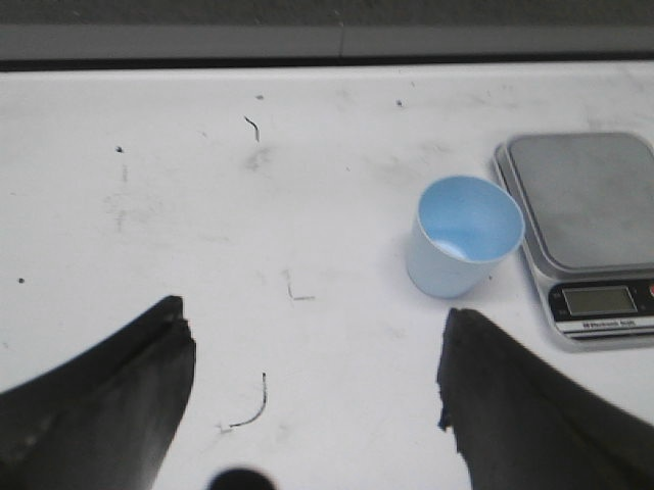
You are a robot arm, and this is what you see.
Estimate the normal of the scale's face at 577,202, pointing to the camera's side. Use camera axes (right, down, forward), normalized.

[0.04, -0.48, -0.87]

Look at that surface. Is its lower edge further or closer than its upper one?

Closer.

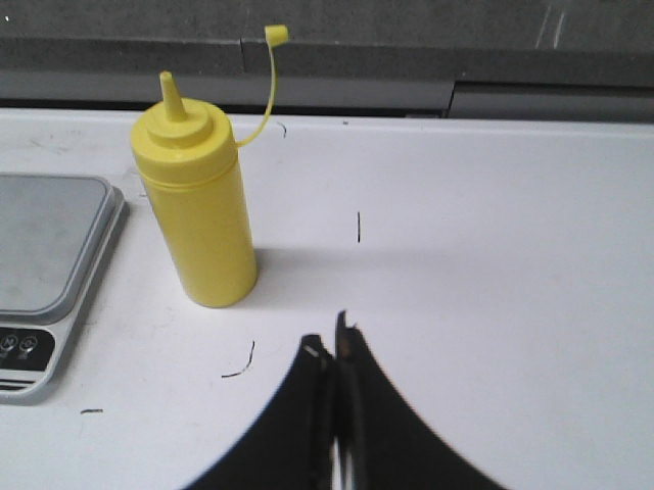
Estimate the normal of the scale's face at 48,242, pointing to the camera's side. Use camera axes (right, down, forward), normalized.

[0.03, -0.61, -0.79]

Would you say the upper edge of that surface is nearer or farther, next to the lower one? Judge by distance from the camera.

Farther.

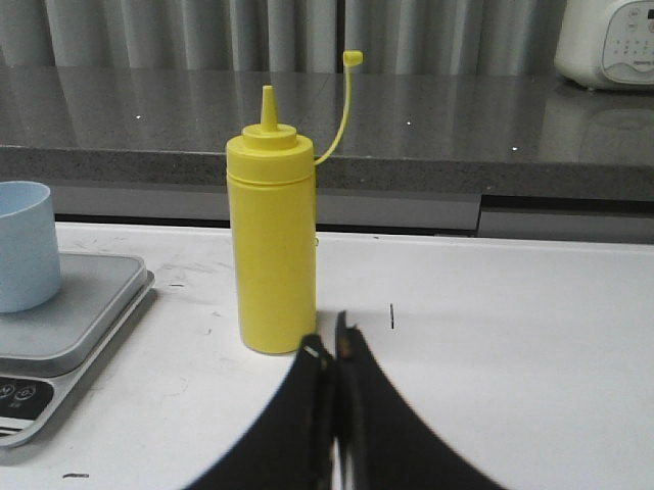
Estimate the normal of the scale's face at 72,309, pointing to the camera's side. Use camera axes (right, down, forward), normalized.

[0.03, -0.88, -0.47]

